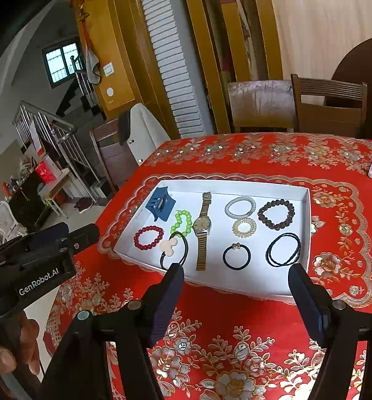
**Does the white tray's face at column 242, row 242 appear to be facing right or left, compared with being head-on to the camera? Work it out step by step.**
Normal (right, down, forward): x=-0.33, y=-0.71, z=-0.62
Result: Left

